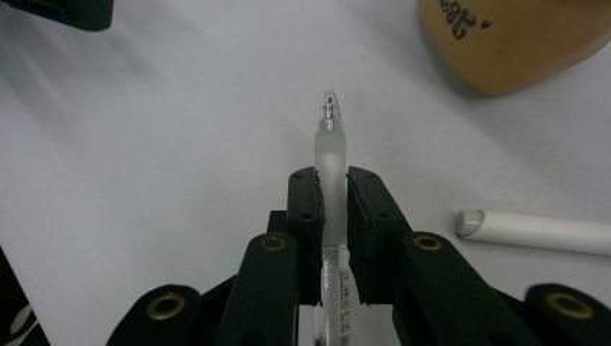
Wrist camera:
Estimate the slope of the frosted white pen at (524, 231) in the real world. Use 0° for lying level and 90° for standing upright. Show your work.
Ends: left (457, 225); right (610, 238)
Axis, right to left (right, down, forward): (-0.98, -0.07, 0.17)
Up: (-0.14, -0.29, -0.95)
Result: 0 degrees.
